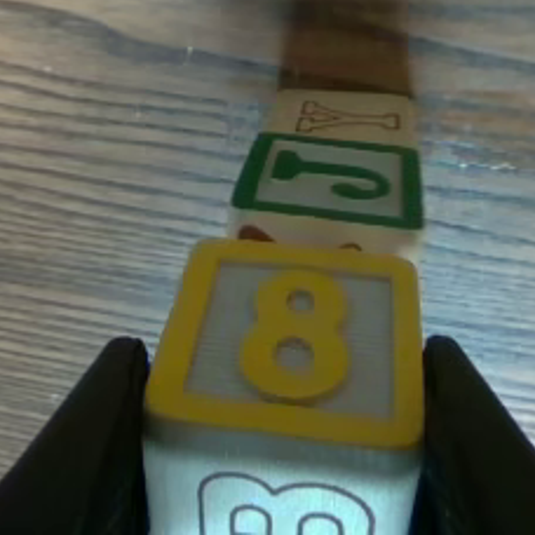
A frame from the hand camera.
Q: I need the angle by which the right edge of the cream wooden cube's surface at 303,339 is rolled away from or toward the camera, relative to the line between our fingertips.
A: 1 deg away.
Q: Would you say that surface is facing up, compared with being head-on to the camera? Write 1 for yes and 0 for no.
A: 1
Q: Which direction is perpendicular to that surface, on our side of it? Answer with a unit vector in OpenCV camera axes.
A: x=0.03, y=-0.67, z=-0.74
